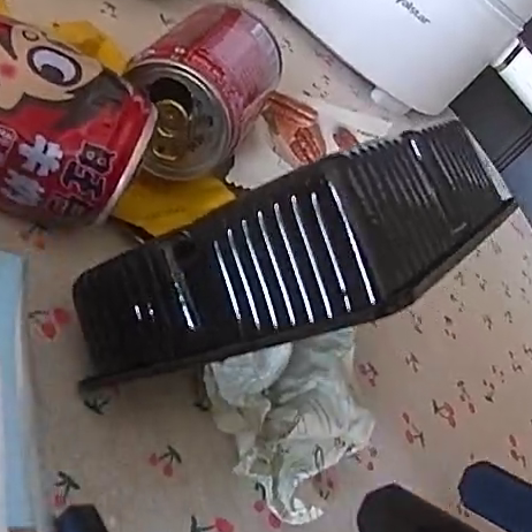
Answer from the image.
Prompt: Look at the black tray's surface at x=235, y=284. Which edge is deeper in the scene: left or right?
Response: Left.

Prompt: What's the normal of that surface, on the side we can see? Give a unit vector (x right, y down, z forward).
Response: [-0.58, 0.13, -0.81]

